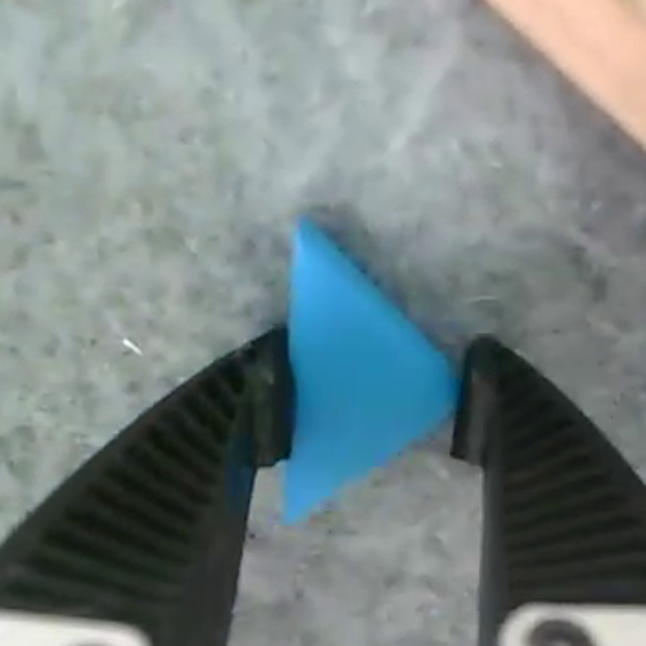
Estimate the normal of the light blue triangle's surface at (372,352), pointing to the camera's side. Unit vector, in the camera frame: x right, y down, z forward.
[0.05, 0.42, -0.91]
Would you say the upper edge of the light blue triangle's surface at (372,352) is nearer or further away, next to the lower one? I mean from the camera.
nearer
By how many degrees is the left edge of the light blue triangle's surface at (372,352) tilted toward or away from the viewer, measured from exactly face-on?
toward the viewer by 7 degrees
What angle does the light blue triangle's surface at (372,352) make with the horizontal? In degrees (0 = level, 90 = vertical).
9 degrees
